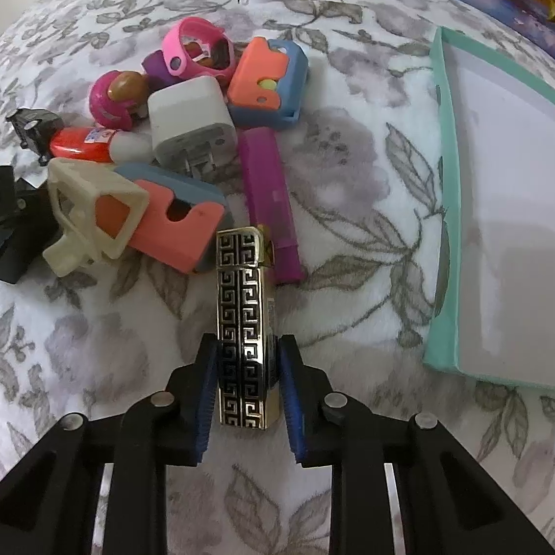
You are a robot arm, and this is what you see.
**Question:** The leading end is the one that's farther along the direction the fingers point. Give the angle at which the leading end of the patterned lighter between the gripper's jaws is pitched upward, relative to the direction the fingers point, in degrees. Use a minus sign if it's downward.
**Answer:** 66

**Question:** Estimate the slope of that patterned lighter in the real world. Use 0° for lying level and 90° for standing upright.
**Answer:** 6°.

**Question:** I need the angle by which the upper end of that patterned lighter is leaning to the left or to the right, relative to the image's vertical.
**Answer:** Left by 2°.

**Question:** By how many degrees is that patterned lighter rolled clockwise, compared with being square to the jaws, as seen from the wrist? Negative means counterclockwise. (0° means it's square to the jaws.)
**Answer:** -2

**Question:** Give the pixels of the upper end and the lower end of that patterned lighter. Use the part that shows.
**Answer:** <243, 227> and <249, 429>

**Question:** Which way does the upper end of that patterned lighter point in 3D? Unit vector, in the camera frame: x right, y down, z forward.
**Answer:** x=-0.04, y=-0.99, z=0.10

